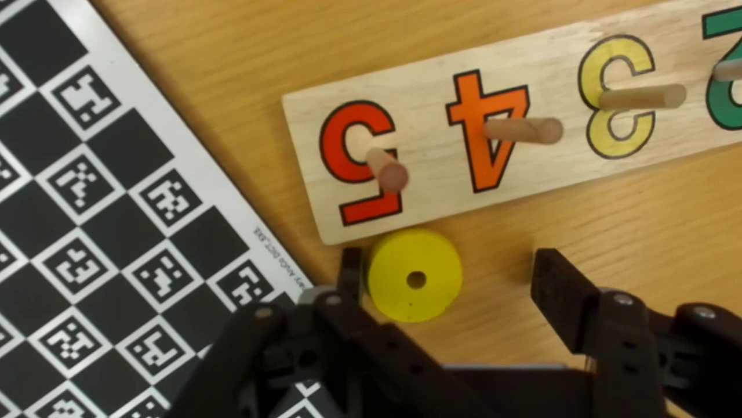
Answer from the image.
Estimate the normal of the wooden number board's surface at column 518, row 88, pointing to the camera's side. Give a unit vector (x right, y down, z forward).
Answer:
x=0.08, y=0.23, z=-0.97
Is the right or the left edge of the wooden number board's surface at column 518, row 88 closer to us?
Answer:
the left edge
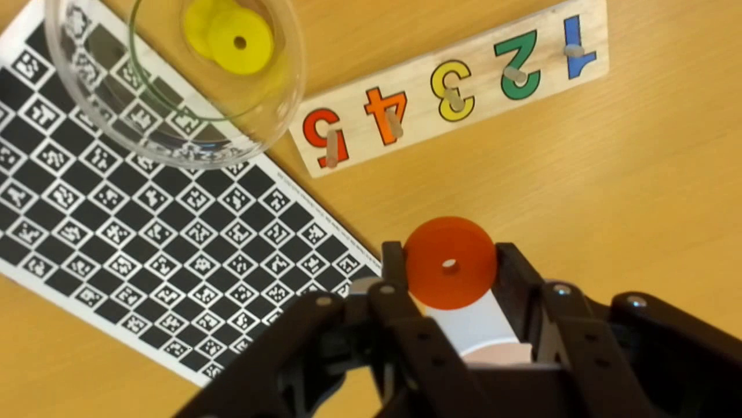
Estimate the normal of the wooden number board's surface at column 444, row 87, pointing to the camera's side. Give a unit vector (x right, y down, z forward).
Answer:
x=0.10, y=0.49, z=-0.87
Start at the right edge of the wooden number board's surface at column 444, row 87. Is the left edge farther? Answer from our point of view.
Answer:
no
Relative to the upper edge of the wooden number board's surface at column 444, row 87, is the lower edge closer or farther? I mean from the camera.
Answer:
farther
